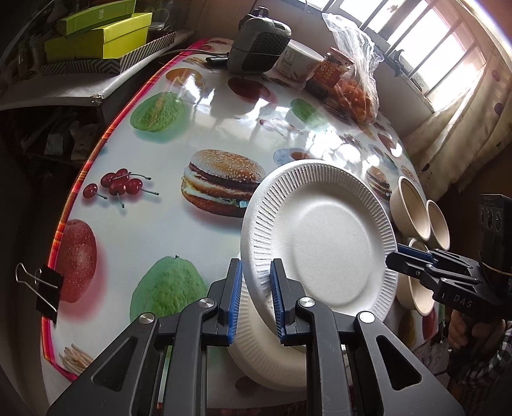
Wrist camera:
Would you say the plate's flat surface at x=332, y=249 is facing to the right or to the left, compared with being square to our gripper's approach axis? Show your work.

Normal (right, down, forward): (0.33, -0.34, -0.88)
Fingers: (-0.02, -0.23, 0.97)
Result: to the right

